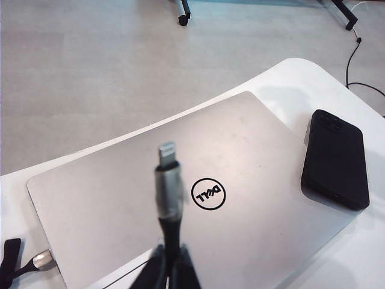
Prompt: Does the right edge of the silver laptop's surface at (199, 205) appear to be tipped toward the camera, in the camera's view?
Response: no

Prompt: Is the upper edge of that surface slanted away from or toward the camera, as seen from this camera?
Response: away

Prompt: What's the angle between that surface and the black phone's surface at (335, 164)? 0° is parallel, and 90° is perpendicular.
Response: 10 deg

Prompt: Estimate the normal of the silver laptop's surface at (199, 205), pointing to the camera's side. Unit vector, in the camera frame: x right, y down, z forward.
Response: [0.13, -0.59, -0.80]

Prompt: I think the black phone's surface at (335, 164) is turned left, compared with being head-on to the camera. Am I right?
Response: no

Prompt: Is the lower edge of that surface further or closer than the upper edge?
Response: closer

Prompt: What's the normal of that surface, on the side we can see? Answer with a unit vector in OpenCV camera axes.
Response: [0.27, -0.66, -0.71]

